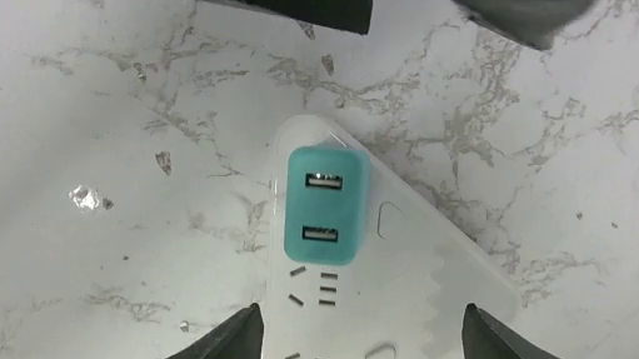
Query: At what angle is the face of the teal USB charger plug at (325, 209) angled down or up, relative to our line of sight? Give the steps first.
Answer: Normal (right, down, forward): (-0.13, 0.07, -0.99)
Result: down by 7°
